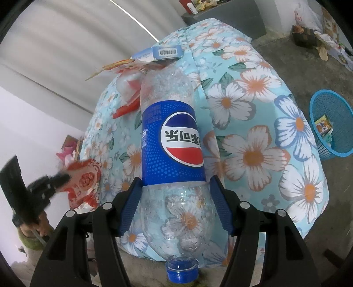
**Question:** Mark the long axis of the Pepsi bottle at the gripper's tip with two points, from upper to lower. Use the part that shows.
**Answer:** column 163, row 67 and column 184, row 283

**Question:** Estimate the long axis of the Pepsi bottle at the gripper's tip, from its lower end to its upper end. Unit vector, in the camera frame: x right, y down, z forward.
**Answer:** (-0.10, -0.90, 0.42)

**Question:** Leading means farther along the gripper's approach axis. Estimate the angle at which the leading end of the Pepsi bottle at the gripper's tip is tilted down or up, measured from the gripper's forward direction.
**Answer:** 51 degrees up

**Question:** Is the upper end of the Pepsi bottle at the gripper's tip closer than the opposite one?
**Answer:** no

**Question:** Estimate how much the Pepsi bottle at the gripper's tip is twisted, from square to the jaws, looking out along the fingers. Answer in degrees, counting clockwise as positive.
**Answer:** -7

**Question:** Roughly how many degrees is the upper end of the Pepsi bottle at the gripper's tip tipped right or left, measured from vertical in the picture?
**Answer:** 6 degrees left

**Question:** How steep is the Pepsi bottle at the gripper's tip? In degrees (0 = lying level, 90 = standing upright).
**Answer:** 3 degrees

